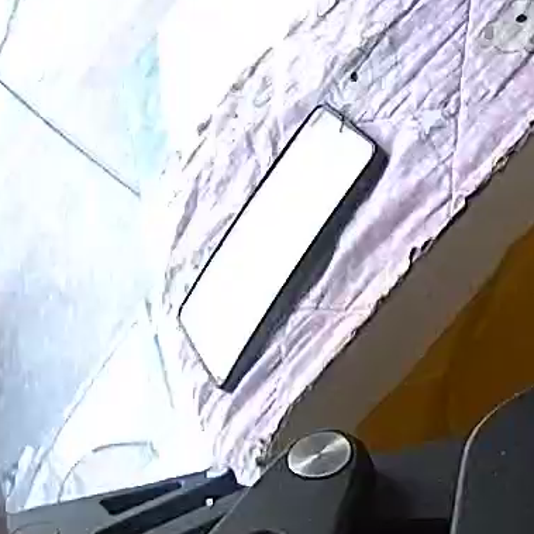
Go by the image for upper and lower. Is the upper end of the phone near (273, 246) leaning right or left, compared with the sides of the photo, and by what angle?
33 degrees right
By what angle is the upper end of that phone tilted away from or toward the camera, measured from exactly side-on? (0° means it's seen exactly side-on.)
7 degrees toward the camera
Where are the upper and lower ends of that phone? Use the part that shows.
(356, 127) and (197, 368)
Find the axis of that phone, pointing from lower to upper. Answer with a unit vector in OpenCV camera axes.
(0.58, -0.80, -0.14)
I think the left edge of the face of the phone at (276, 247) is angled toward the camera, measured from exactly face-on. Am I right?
No
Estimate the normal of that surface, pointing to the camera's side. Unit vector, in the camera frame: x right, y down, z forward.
(-0.72, -0.42, -0.56)
